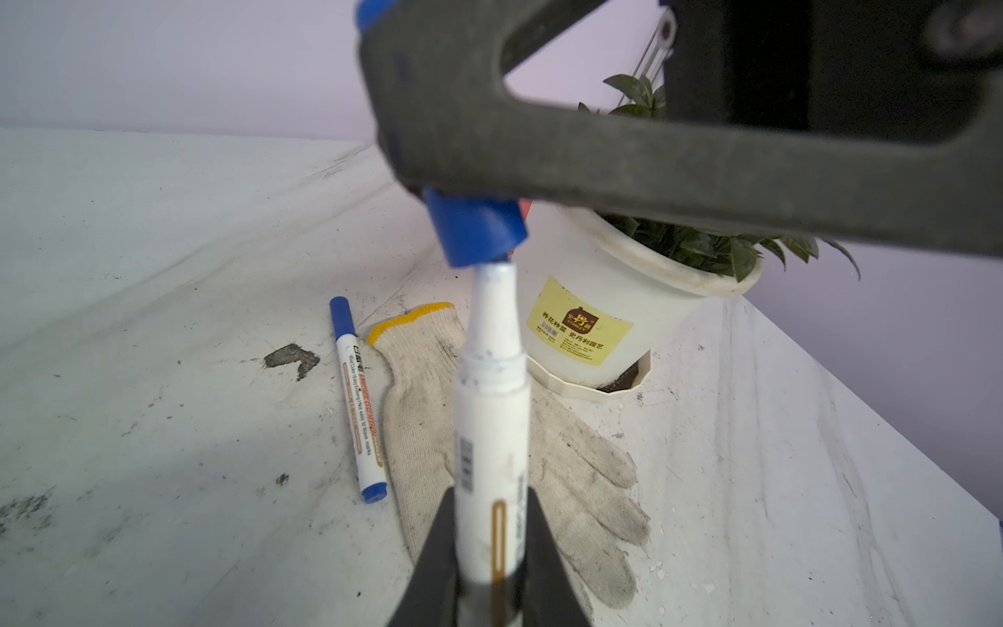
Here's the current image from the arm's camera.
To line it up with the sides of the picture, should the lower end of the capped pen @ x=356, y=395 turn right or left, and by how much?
Turn it left by 10 degrees.
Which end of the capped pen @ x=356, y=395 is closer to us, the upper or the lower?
Lower.
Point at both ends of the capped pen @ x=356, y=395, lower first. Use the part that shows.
x=376, y=501 and x=338, y=296
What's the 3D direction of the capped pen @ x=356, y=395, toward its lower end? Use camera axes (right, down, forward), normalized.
x=0.40, y=0.75, z=-0.53
